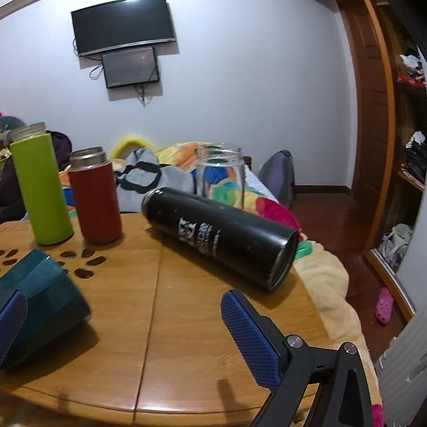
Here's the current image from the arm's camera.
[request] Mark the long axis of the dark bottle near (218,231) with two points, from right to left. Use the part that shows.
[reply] (291,266) and (143,199)
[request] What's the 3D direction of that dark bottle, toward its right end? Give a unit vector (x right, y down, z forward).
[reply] x=0.77, y=0.29, z=-0.56
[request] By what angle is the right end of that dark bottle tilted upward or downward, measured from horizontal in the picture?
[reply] Down by 24°.
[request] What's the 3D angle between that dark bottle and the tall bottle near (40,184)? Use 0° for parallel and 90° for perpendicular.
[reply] 88°.
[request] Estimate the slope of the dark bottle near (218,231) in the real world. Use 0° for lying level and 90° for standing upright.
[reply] 0°.
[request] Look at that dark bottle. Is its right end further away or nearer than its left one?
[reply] Nearer.
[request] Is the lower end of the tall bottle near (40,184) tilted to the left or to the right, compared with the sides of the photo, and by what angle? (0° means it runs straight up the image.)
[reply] Right by 12°.
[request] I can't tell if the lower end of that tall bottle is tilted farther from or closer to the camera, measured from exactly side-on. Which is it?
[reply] Farther.
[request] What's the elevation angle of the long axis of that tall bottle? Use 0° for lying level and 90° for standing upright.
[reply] 88°.
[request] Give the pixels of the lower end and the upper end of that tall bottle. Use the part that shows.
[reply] (55,243) and (29,125)
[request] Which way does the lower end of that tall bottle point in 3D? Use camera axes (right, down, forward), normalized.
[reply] x=-0.03, y=0.93, z=0.36
